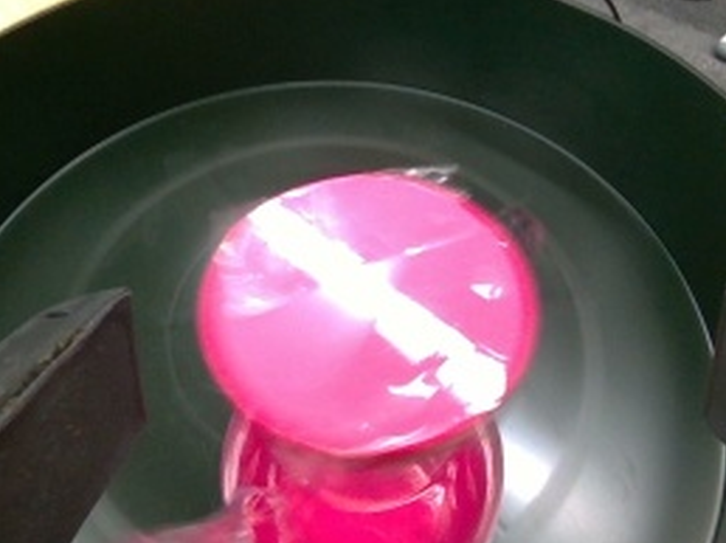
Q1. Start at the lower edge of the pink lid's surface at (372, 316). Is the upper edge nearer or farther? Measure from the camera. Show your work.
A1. Normal (right, down, forward): x=0.01, y=-0.57, z=-0.82
Result: Farther

